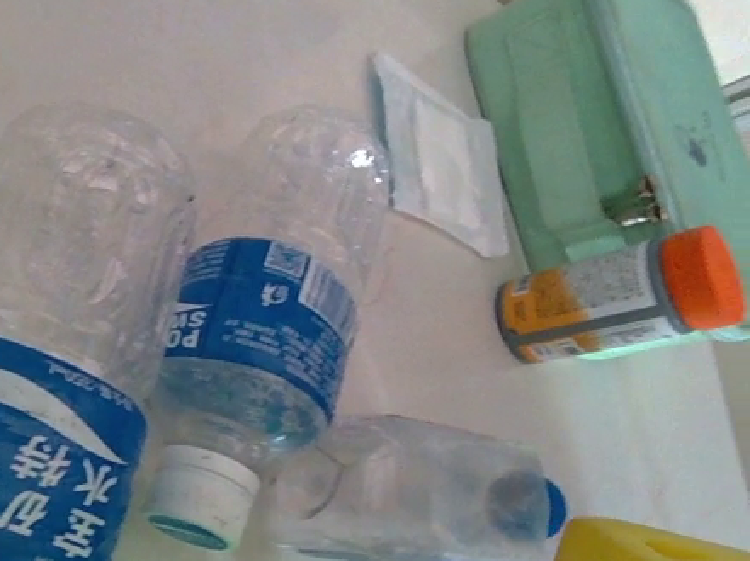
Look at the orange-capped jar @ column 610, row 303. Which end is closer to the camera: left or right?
Right

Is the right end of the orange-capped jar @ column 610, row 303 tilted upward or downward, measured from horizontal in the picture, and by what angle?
Up by 16°

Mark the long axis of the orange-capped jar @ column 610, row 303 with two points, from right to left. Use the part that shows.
column 737, row 266 and column 501, row 335

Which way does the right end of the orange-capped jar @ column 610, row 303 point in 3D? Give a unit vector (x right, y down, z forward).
[0.77, -0.32, -0.55]

